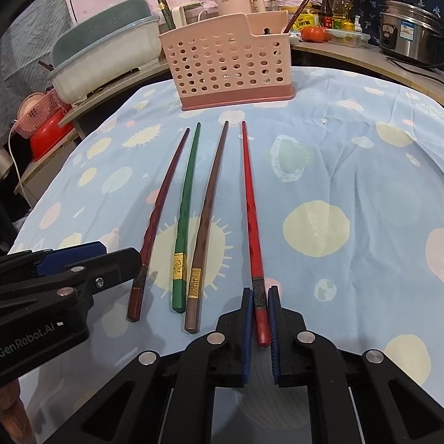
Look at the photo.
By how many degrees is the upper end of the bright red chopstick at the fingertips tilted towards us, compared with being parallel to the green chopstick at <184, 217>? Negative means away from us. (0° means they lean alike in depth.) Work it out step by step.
Ends: upper <243, 121>; lower <264, 347>
Axis, lower to upper (right, down, forward): [0.01, -0.77, 0.64]
Other ends: upper <199, 122>; lower <179, 313>
Other axis, lower to upper: [-0.03, -0.76, 0.64]
Result: 0
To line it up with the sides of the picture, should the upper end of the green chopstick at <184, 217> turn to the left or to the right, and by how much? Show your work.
Ends: upper <199, 122>; lower <179, 313>
Result: Turn it left by 6 degrees
